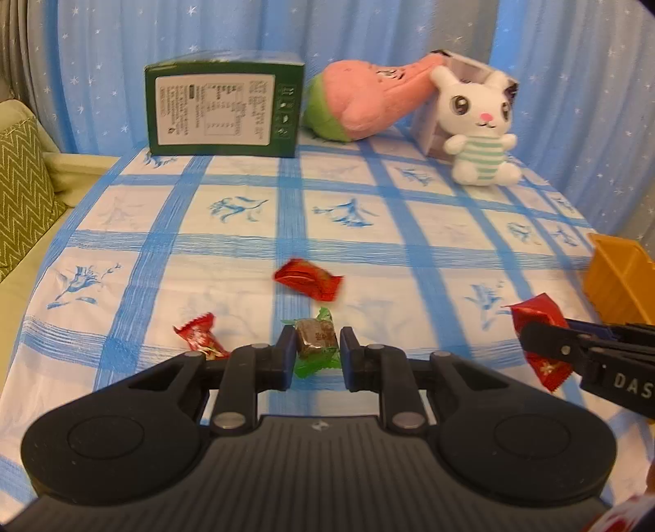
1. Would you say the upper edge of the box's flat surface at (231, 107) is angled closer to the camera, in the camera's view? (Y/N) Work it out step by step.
Normal (right, down, forward): x=0.12, y=0.66, z=-0.74
Result: Y
